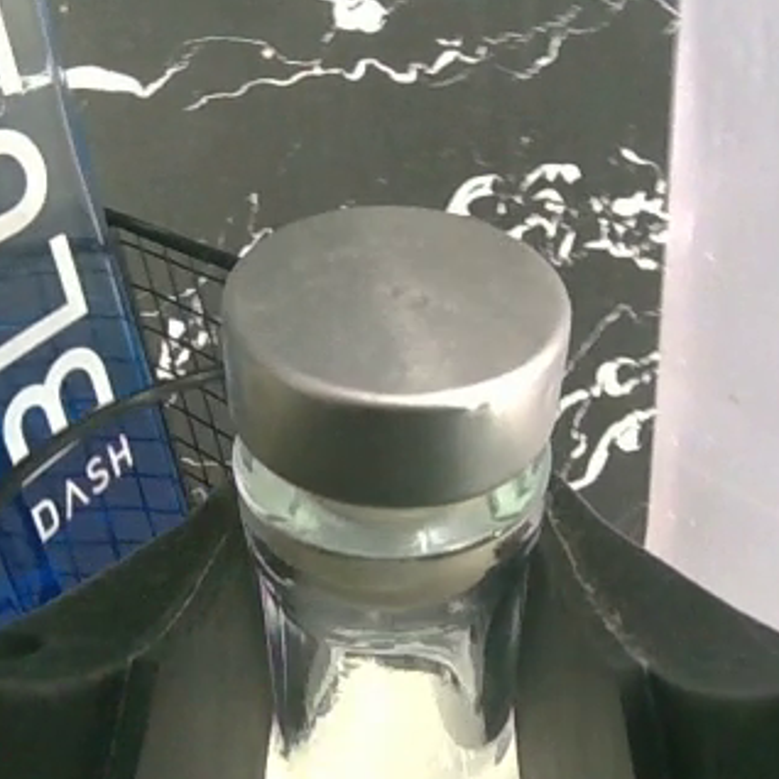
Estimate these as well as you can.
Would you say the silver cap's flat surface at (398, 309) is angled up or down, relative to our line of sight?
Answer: up
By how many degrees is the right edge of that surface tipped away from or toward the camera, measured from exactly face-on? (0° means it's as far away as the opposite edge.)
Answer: away by 6°
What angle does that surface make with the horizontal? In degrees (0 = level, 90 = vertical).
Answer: 74°
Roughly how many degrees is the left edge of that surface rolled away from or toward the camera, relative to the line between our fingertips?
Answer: toward by 4°
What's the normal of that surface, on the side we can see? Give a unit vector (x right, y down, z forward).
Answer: (0.06, -0.72, -0.69)
